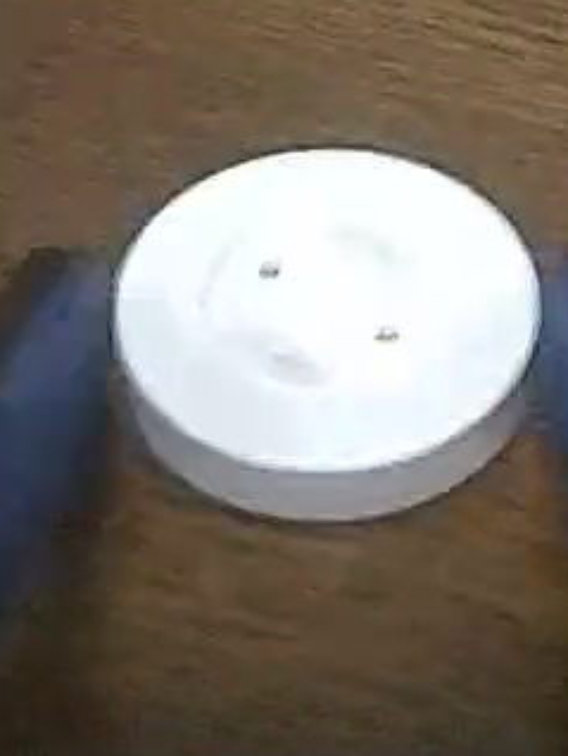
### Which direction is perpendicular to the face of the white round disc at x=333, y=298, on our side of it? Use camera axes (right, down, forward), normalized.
[-0.02, -0.54, -0.84]

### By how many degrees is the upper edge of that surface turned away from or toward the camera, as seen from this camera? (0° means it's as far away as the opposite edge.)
35° away

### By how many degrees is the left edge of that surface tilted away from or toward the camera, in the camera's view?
0°

